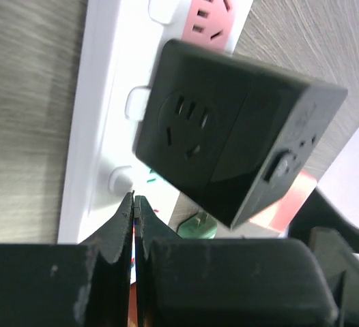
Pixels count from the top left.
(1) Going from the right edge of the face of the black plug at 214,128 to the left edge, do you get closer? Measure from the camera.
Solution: No.
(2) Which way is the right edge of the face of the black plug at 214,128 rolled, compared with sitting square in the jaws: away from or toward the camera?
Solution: Toward.
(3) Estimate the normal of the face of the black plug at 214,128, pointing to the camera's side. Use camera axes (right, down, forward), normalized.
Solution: (-0.65, 0.14, -0.75)
